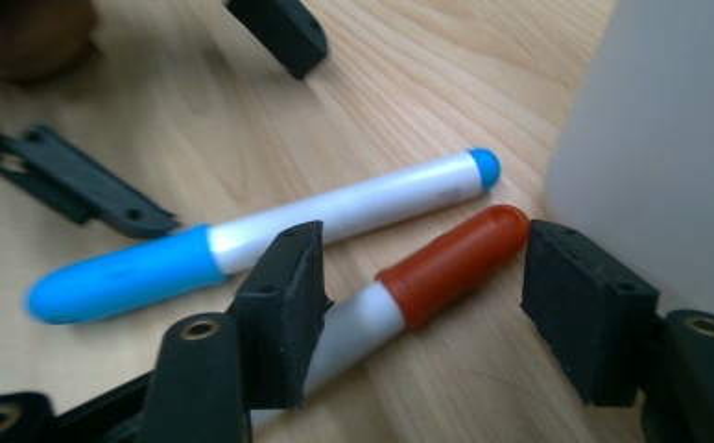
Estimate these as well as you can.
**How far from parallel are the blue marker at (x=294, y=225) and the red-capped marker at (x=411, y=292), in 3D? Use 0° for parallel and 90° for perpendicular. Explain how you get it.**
Ends: right (x=499, y=163); left (x=28, y=306)
Axis, left to right (right, down, forward): [0.94, -0.30, 0.15]
Other ends: right (x=525, y=214); left (x=293, y=373)
Other axis, left to right: [0.84, -0.52, 0.15]
Result: 14°

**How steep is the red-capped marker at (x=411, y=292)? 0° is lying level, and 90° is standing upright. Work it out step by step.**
Ends: right (x=525, y=214); left (x=293, y=373)
Axis, left to right (right, down, forward): [0.84, -0.52, 0.15]
Up: [-0.07, -0.54, -0.84]
Result: 6°

